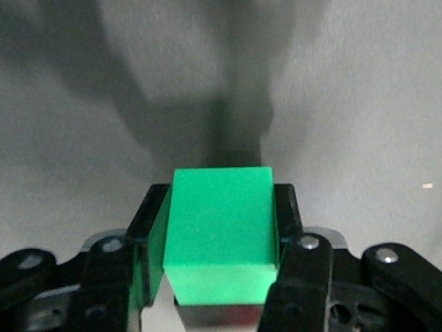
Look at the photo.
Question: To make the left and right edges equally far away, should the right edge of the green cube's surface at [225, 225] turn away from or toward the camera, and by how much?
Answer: Turn it 4° away from the camera

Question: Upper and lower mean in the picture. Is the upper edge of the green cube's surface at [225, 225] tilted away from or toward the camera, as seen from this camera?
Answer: Away

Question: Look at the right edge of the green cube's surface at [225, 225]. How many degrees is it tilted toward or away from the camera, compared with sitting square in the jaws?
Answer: 0°

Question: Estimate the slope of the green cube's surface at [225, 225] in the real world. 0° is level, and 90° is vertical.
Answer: 86°

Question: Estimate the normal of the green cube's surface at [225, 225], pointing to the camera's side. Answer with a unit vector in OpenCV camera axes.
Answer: (-0.06, -0.55, -0.84)

